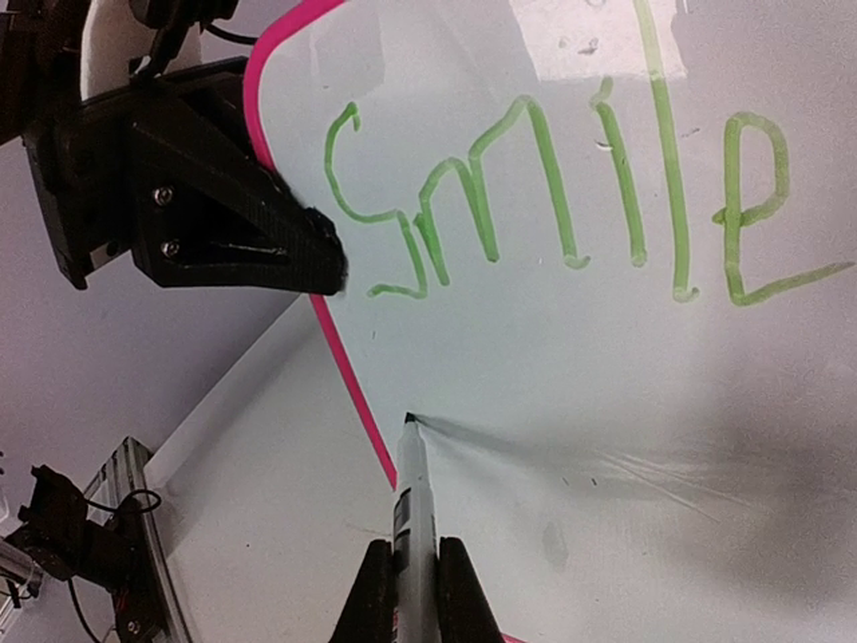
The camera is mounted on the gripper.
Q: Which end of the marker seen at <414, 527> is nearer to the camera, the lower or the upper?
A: Lower.
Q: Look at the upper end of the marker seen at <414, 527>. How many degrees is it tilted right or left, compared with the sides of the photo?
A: 2 degrees left.
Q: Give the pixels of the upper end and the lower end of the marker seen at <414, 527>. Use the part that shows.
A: <410, 413> and <419, 642>
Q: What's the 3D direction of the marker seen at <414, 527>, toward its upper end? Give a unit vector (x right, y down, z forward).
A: (-0.05, -0.27, 0.96)
